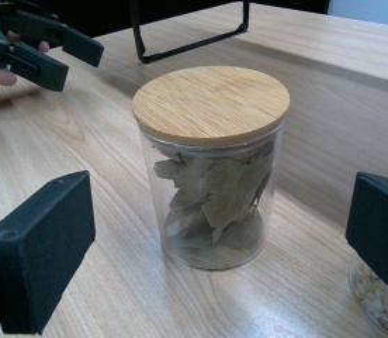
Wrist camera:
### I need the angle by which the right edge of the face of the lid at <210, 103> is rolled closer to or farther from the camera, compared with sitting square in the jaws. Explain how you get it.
Normal (right, down, forward): [-0.07, -0.77, -0.64]
Line between the fingertips: [1.00, 0.01, 0.01]
Result: 5° closer

